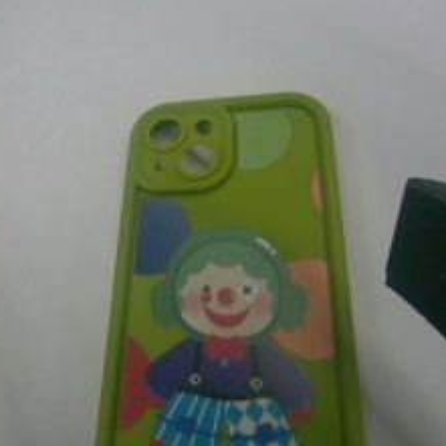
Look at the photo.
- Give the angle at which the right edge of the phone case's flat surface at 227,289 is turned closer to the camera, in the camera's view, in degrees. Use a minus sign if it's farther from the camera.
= 5
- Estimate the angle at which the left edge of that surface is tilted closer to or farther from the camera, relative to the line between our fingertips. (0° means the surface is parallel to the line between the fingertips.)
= 15 degrees farther
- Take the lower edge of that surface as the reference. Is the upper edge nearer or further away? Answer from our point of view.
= further away
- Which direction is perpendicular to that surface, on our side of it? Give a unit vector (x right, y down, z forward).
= [-0.09, -0.38, -0.92]
